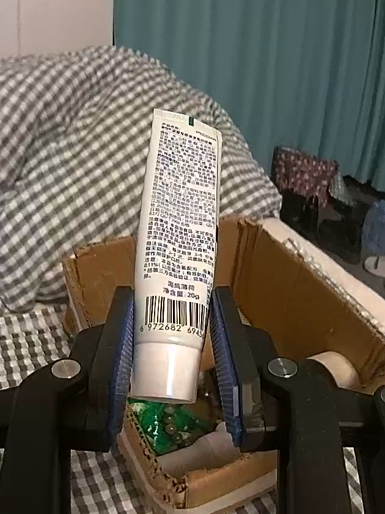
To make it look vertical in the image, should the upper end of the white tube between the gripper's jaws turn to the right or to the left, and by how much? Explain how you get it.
Ends: upper (x=187, y=112); lower (x=163, y=401)
Result: Turn it 5 degrees to the left
